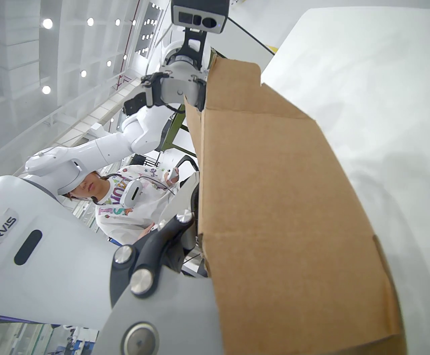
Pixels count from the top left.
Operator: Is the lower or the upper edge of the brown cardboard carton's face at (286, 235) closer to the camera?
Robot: The lower edge
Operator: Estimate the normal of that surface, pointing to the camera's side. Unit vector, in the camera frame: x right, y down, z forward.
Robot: x=0.05, y=-0.53, z=-0.85
